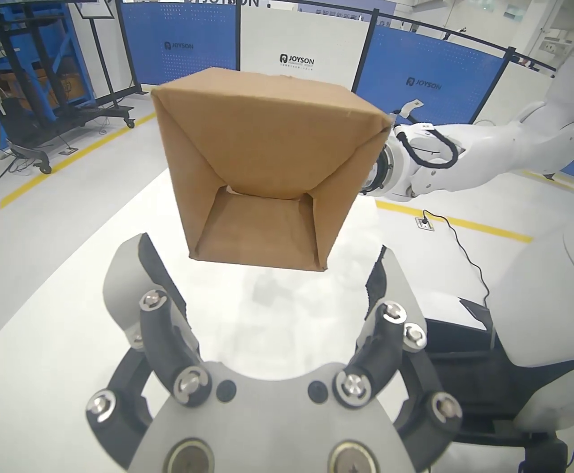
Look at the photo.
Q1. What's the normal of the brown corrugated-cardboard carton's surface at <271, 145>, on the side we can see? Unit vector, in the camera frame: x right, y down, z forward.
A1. [0.00, 0.85, -0.53]

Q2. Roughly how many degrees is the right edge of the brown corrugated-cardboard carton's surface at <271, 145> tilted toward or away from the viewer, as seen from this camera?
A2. 3° toward the viewer.

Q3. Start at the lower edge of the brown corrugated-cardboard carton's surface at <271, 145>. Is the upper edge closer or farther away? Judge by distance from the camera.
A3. Closer.

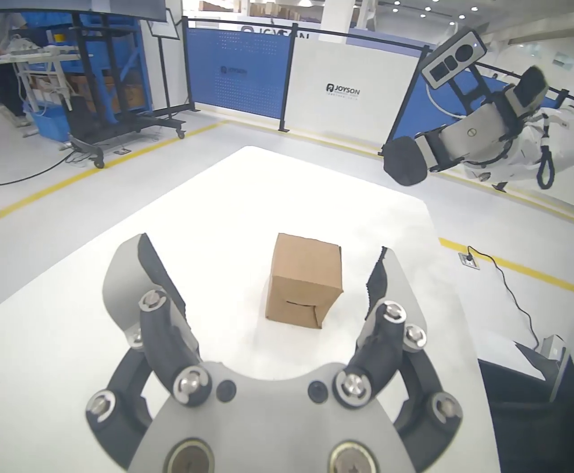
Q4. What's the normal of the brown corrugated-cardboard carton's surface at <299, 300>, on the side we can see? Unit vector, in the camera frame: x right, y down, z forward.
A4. [-0.09, 0.60, -0.80]

